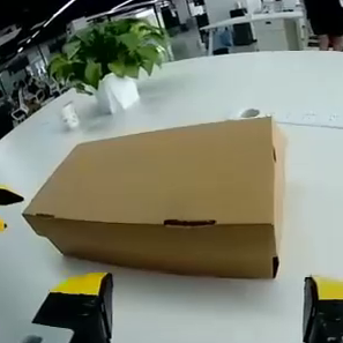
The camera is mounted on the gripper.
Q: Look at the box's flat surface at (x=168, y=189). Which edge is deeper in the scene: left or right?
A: left
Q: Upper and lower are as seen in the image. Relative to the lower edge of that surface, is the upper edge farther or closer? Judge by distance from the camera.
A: farther
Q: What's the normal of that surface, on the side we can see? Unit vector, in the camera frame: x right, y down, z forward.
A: x=-0.33, y=-0.76, z=-0.56
